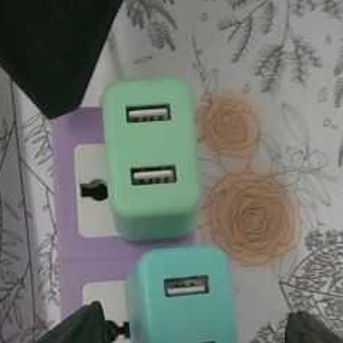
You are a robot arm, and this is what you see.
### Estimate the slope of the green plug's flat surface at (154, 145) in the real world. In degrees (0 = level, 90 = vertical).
7°.

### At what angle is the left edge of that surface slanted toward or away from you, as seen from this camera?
Toward me by 1°.

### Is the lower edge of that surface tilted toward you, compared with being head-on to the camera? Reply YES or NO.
YES

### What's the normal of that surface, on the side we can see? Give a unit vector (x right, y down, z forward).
(0.04, -0.28, -0.96)

